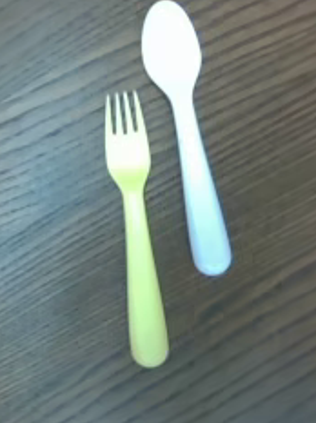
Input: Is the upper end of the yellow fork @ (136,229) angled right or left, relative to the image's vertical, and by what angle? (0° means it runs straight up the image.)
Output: left by 6 degrees
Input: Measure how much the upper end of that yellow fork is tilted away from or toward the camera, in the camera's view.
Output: toward by 3 degrees
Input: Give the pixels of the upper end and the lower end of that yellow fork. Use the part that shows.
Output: (122,93) and (151,367)
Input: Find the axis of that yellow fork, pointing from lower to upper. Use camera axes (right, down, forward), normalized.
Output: [-0.11, -0.99, -0.02]
